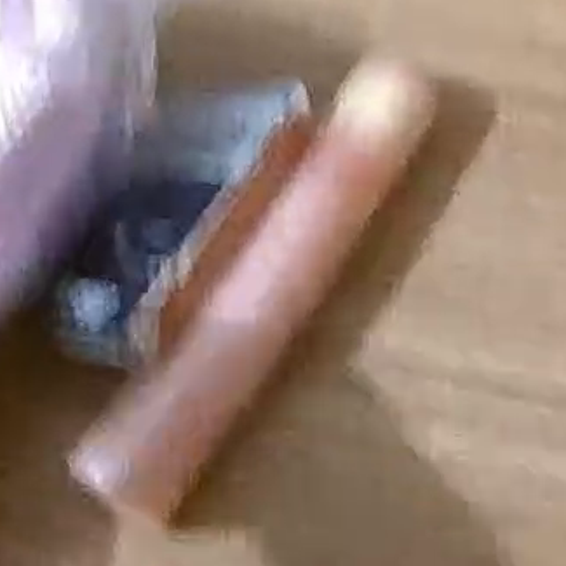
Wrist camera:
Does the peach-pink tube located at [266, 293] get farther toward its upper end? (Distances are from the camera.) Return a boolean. True
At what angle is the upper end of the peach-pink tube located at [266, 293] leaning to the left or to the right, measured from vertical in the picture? 35° right.
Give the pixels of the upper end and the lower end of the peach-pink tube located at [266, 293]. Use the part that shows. [417, 73] and [112, 508]
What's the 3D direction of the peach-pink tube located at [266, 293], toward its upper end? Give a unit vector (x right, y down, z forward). [0.52, -0.76, 0.40]
